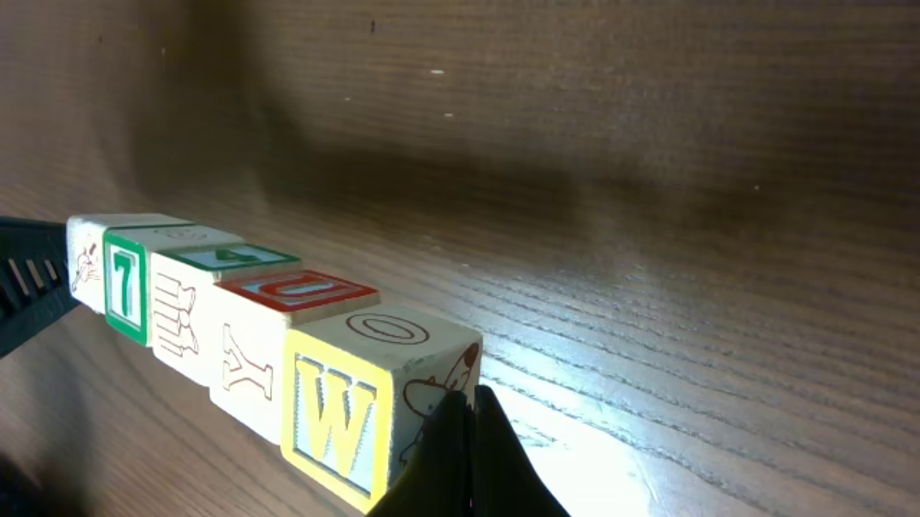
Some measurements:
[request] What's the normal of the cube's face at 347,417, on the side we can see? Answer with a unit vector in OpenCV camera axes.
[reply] (-0.52, 0.05, -0.85)
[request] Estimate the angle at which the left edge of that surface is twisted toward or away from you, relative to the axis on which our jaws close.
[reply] Away by 31 degrees.
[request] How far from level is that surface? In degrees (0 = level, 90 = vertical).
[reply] 6 degrees.
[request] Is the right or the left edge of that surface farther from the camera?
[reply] Left.
